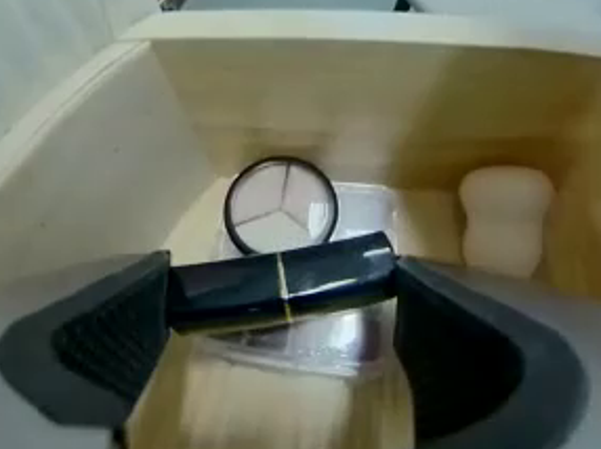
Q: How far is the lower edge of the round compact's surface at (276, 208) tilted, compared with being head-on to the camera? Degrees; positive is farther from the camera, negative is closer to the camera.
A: -7
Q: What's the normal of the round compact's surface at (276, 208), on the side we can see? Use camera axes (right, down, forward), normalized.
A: (-0.06, -0.07, -1.00)
